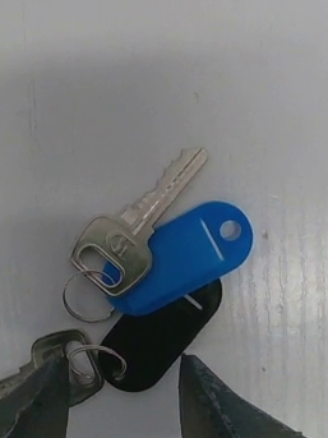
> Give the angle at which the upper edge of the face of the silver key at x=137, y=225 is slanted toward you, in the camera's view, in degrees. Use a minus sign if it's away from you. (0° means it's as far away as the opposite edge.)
-8
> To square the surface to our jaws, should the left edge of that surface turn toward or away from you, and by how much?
turn it 6° toward me
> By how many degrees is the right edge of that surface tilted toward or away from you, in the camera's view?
6° toward
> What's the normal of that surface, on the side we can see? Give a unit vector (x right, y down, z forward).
[-0.04, -0.15, -0.99]
